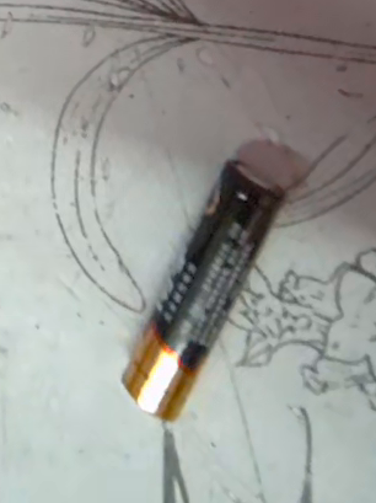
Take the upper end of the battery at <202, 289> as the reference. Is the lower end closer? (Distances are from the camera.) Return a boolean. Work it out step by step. Ends: lower <144, 411>; upper <258, 172>
Axis, upper to lower (right, down, forward): (-0.46, 0.82, 0.32)
Result: false
